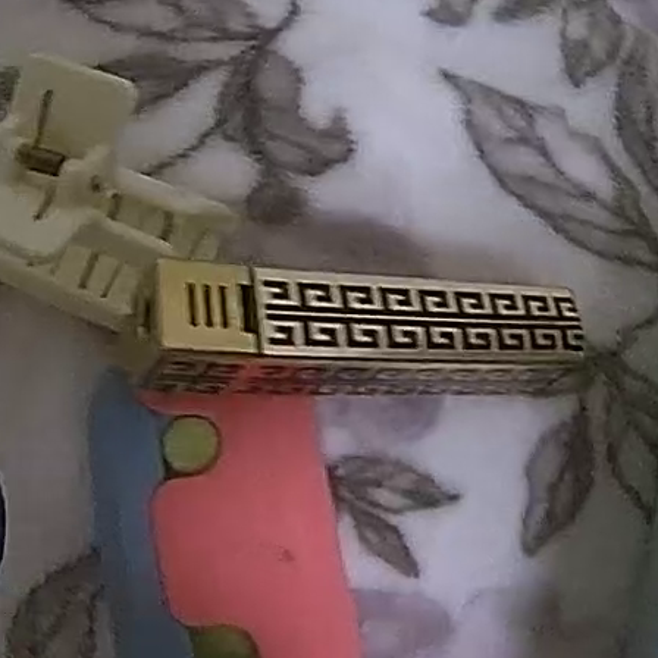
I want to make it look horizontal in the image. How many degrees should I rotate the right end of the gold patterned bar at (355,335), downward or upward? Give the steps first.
Ends: right (585,343); left (125,321)
Result: Turn it 3 degrees upward

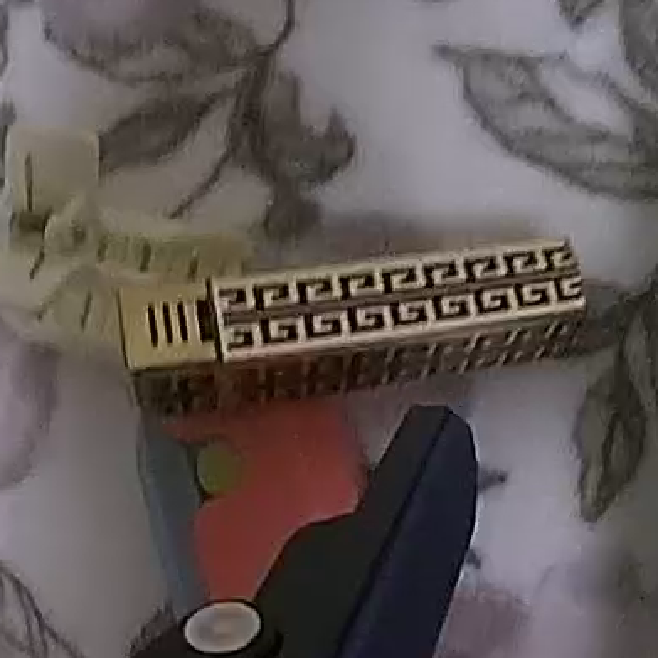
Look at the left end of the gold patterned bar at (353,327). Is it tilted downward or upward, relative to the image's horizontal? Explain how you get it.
Ends: left (125,362); right (583,289)
Result: Downward

